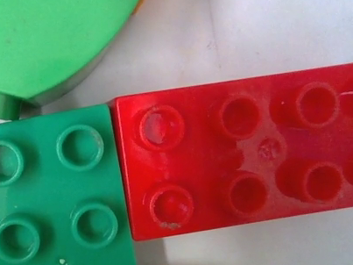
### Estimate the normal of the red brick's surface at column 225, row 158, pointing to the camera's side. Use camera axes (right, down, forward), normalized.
x=0.32, y=0.02, z=-0.95

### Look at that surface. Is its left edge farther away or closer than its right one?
Closer

